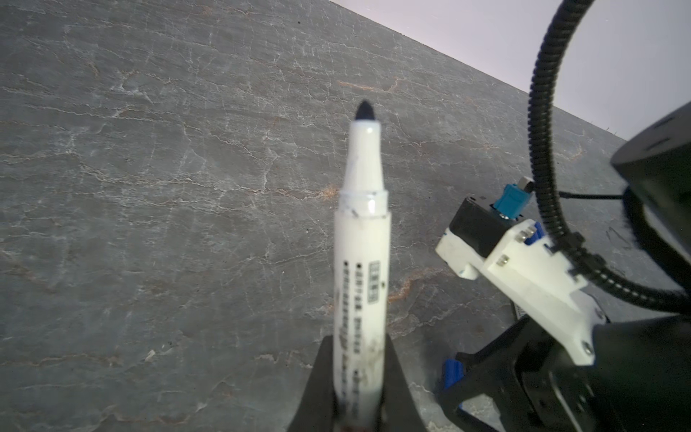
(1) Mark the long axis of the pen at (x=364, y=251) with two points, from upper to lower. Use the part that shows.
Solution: (x=364, y=100) and (x=364, y=430)
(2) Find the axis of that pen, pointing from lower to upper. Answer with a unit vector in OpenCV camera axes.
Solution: [-0.01, -0.99, -0.15]
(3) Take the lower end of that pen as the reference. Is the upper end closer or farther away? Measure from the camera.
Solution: closer
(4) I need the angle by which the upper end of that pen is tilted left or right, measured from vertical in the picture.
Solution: 0°
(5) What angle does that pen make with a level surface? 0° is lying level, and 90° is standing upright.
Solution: 34°
